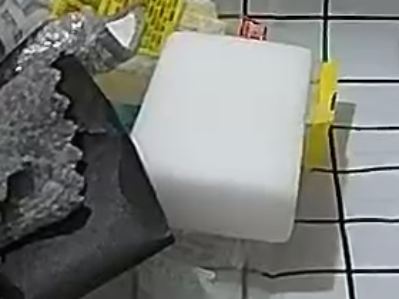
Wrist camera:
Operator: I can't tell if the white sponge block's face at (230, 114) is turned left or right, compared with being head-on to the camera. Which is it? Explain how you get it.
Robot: Normal (right, down, forward): (0.09, -0.73, -0.68)
Result: right
